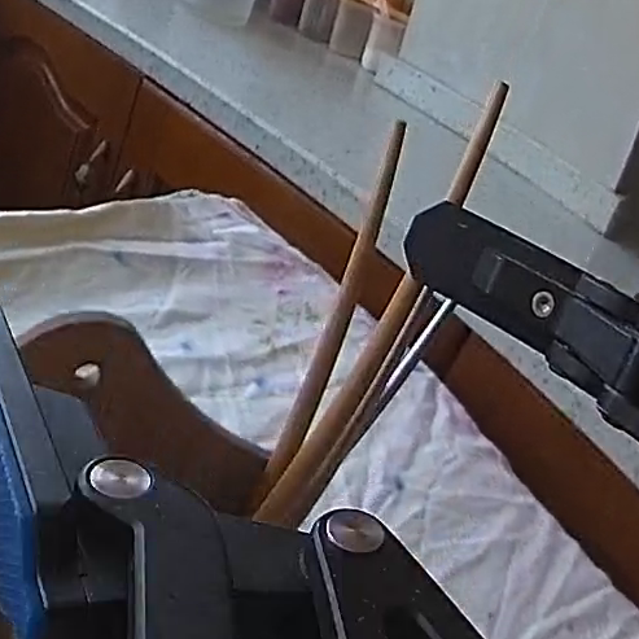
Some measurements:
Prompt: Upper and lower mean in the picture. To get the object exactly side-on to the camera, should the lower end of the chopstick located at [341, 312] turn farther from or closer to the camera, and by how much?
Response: turn it 5 degrees closer to the camera

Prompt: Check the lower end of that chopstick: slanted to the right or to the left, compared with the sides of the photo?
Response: left

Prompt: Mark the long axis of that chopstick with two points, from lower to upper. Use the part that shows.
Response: [263, 497] and [399, 120]

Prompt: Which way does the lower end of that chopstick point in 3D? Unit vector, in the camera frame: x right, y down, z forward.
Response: (-0.34, 0.94, 0.09)

